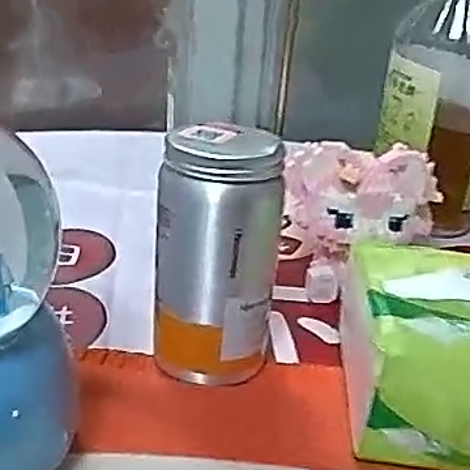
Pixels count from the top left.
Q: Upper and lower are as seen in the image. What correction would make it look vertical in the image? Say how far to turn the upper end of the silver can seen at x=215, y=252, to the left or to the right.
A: turn it 2° left
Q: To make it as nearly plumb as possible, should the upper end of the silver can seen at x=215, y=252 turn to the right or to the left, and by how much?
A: turn it 2° right
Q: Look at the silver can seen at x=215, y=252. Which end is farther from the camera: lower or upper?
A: lower
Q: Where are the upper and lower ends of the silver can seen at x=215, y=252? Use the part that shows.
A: x=219, y=122 and x=209, y=385
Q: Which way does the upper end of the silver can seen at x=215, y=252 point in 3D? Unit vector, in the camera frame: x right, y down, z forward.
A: (0.06, -0.93, -0.35)
